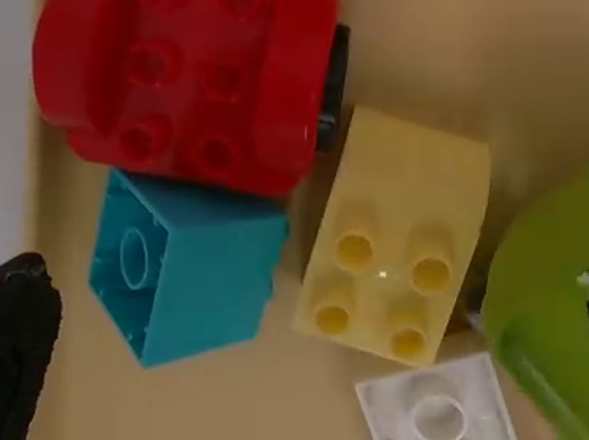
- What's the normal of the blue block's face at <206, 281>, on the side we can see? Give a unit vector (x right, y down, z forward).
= [0.52, 0.48, -0.71]
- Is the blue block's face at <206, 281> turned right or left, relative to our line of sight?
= Right.
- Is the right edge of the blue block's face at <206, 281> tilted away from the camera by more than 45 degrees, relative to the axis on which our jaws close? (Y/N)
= N
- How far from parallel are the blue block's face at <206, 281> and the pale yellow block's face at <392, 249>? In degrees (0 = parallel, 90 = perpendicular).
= 41 degrees.
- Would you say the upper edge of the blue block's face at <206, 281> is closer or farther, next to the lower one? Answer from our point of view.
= Closer.
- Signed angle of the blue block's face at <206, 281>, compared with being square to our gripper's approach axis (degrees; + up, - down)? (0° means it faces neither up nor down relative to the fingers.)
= 5
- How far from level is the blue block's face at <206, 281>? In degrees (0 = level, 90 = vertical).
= 40 degrees.
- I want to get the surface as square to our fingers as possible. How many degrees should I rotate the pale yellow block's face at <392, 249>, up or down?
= Turn it down by 16 degrees.
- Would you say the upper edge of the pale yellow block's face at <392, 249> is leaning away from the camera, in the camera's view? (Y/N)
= N
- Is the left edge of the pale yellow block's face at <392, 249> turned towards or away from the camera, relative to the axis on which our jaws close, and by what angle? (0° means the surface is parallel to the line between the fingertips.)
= Away from the camera by 6 degrees.
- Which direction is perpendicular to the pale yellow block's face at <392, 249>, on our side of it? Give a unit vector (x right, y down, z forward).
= [-0.15, 0.40, -0.90]
